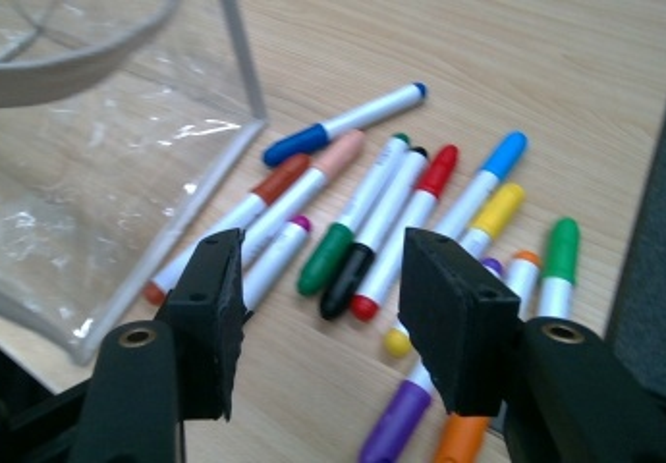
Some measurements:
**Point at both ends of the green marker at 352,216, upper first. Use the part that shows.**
404,135 and 303,294

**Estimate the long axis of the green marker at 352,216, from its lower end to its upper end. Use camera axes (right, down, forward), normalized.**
x=0.48, y=-0.74, z=0.47

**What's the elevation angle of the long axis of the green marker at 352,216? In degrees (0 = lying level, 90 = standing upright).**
0 degrees

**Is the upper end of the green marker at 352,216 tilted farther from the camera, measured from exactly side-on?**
yes

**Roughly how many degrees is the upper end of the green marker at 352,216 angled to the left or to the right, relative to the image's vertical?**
to the right by 33 degrees

